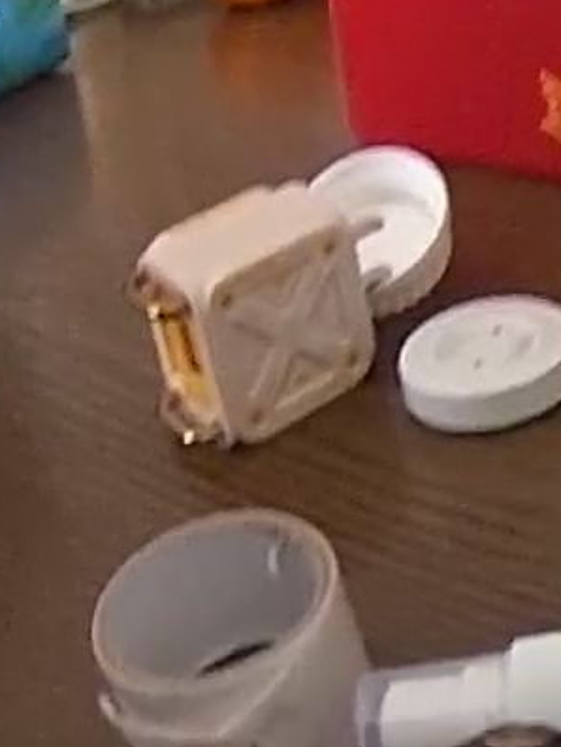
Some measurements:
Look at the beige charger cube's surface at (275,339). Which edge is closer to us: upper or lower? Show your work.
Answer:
Normal (right, down, forward): (0.50, 0.31, -0.81)
Result: The upper edge
